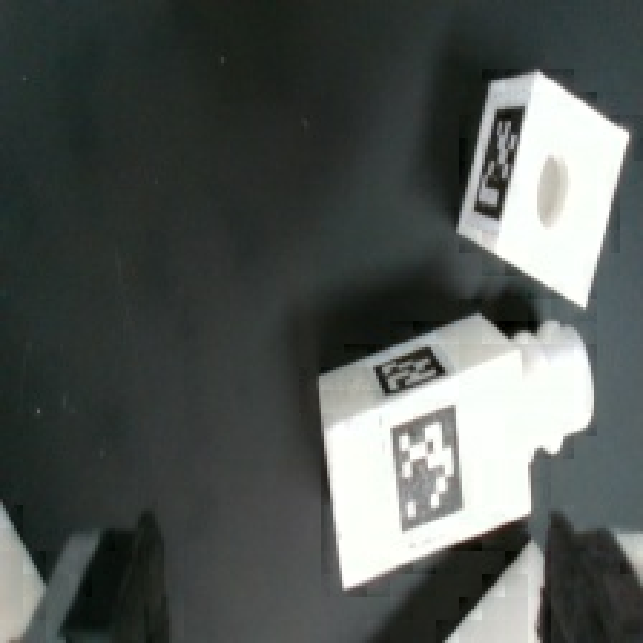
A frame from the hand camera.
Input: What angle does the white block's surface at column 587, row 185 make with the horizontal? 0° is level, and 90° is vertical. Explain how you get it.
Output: Normal (right, down, forward): (0.06, 0.24, -0.97)
Up: (0.09, 0.21, -0.97)
Result: 2 degrees
